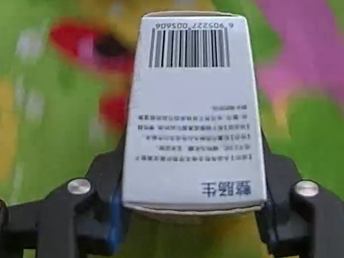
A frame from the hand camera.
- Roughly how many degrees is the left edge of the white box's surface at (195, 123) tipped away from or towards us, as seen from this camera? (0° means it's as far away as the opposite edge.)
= 1 degree away
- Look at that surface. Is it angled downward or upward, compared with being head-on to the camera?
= up
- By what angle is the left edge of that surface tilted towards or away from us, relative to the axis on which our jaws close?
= 1 degree away
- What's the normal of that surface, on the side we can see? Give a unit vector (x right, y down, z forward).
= [-0.08, -0.36, -0.93]
